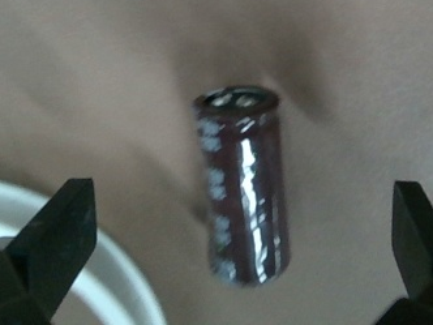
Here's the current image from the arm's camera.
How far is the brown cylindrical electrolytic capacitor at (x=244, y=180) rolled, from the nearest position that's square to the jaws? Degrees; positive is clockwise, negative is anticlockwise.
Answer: -3
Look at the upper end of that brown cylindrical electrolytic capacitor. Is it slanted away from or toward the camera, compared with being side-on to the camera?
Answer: Toward.
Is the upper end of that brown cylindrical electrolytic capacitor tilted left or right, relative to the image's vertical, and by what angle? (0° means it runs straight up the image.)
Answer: Left by 5°.
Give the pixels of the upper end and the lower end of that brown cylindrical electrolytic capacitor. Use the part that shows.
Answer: (x=236, y=86) and (x=253, y=285)
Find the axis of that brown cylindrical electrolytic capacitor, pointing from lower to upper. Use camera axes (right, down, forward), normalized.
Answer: x=-0.10, y=-0.91, z=-0.41
